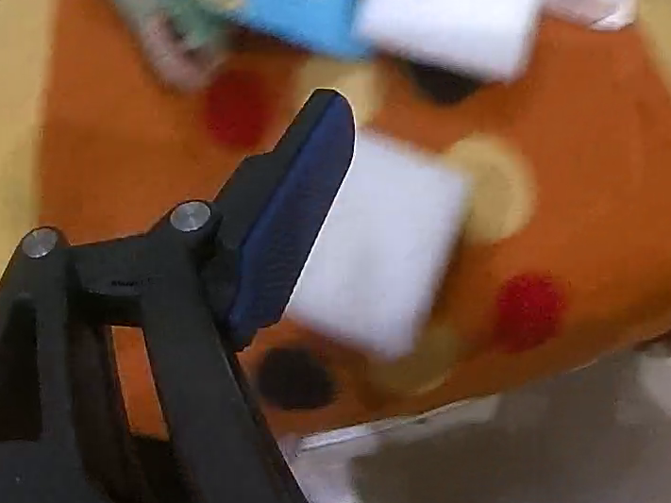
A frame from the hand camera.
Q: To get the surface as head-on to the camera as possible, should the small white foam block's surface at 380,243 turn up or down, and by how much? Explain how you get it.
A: Normal (right, down, forward): (-0.11, -0.18, -0.98)
Result: turn it down by 11 degrees
